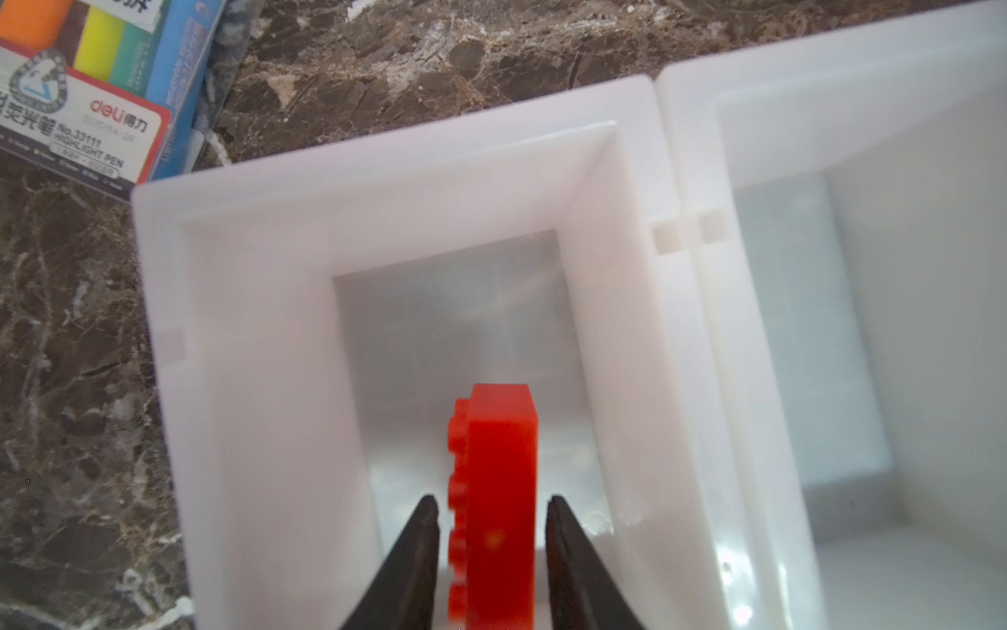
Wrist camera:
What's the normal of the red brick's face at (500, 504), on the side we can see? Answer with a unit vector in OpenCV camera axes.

(0.07, -0.12, -0.99)

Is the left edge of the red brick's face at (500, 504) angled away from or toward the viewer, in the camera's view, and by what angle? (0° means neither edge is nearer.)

4° toward the viewer.

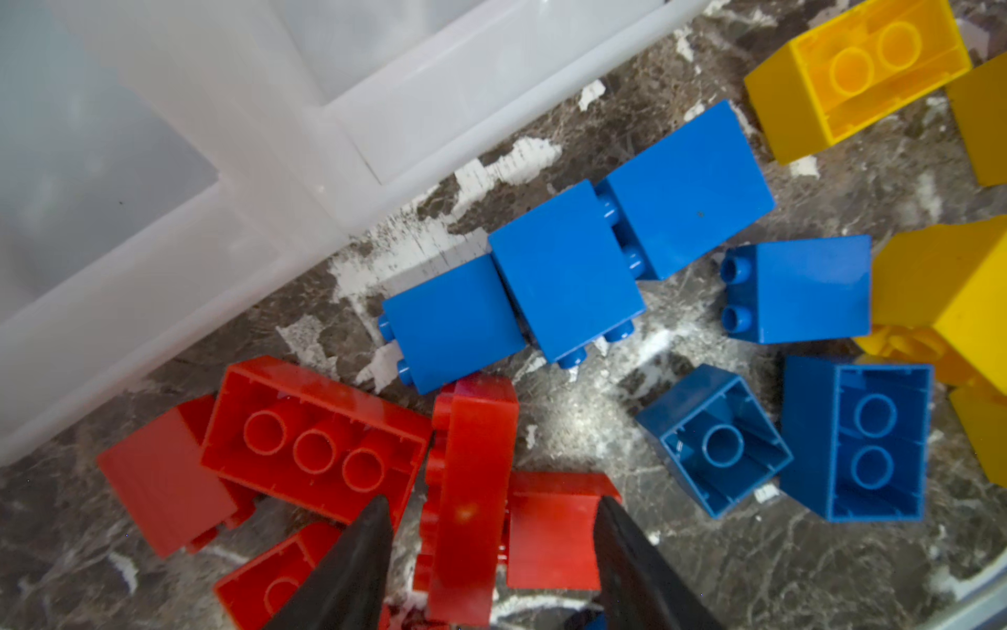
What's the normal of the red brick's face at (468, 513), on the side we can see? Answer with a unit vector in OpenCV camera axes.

(0.08, 0.09, -0.99)

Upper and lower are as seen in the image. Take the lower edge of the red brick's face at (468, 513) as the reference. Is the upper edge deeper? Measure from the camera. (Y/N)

N

